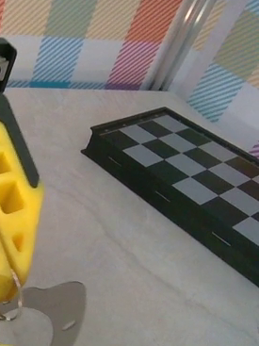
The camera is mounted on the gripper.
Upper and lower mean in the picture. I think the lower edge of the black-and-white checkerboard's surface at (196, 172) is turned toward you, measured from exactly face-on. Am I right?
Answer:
yes
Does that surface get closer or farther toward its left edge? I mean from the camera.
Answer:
closer
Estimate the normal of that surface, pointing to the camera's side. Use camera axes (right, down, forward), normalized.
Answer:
(0.38, -0.78, -0.50)
